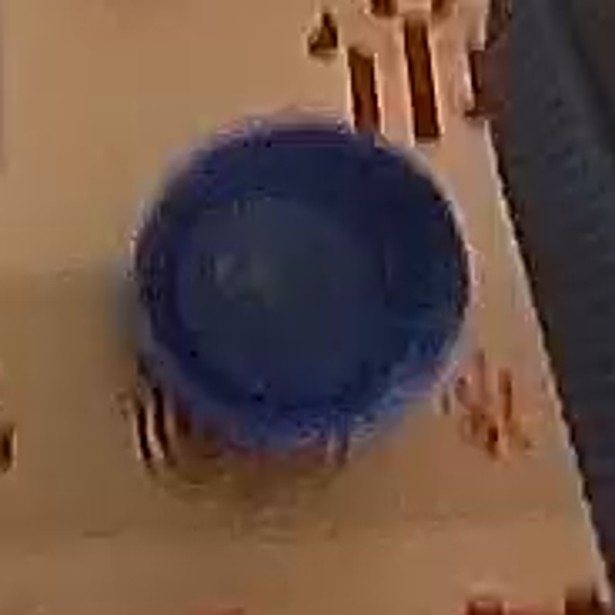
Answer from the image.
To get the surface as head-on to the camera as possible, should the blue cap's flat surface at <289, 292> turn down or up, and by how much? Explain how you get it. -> Normal (right, down, forward): x=0.22, y=-0.03, z=-0.97
Result: Turn it down by 2°.
